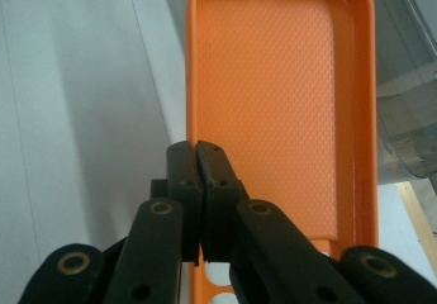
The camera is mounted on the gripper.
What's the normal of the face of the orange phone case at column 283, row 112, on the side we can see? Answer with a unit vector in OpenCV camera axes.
[0.25, 0.04, -0.97]
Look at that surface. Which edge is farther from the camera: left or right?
right
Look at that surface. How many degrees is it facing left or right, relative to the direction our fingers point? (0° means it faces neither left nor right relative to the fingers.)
4 degrees right
